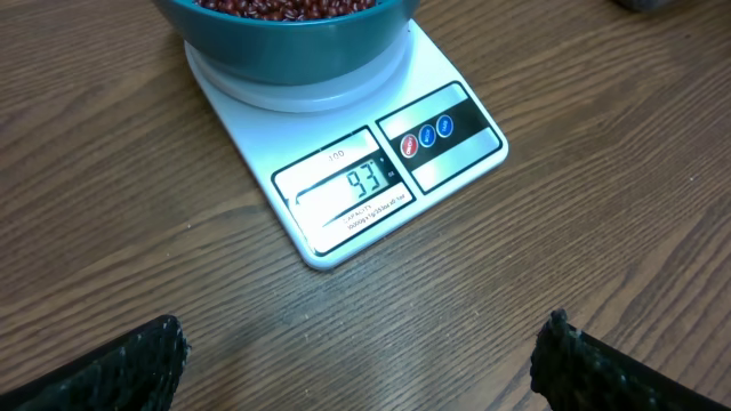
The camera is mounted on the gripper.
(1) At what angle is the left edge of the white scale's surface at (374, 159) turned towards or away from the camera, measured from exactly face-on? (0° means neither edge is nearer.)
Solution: 10° towards the camera.
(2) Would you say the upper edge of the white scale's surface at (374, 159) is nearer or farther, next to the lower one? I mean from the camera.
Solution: Farther.
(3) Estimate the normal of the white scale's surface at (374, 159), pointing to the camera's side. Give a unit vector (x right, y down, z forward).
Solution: (0.14, -0.27, -0.95)
